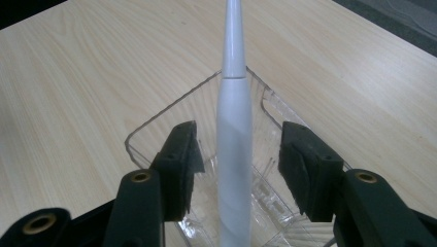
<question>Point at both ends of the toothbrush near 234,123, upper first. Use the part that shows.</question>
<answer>234,0 and 233,246</answer>
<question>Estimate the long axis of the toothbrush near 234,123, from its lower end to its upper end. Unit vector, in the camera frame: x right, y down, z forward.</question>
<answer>x=-0.01, y=-0.99, z=-0.17</answer>
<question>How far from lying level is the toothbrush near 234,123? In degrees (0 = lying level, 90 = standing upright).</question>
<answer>37 degrees</answer>
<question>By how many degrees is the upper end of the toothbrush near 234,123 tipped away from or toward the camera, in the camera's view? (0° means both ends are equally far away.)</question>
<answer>12 degrees toward</answer>
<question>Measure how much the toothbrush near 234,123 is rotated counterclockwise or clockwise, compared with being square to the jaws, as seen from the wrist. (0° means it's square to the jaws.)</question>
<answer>1 degree counterclockwise</answer>
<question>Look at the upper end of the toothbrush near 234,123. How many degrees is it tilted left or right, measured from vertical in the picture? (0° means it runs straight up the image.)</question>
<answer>0 degrees</answer>
